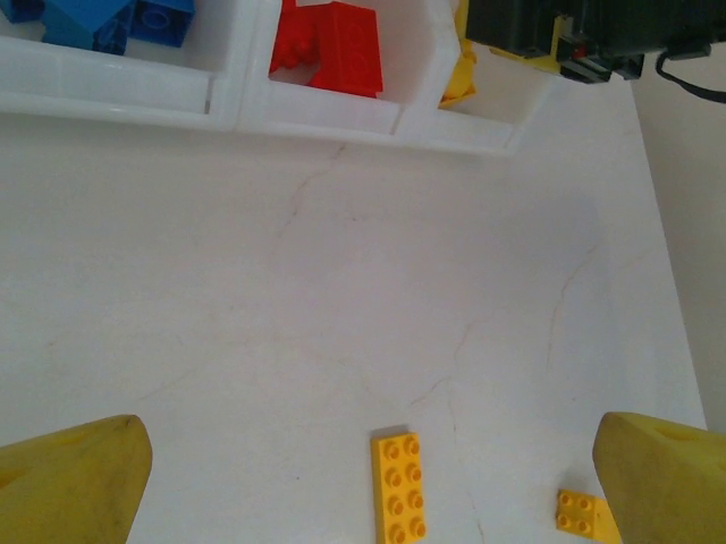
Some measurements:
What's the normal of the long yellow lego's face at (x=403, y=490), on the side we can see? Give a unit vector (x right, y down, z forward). (0.54, -0.18, -0.82)
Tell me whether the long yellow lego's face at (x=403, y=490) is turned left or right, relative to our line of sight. Right.
